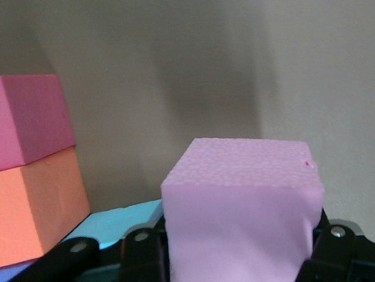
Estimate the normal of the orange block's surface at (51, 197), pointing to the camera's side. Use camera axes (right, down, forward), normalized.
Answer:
[0.95, -0.19, -0.25]
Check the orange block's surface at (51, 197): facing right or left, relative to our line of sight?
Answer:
right
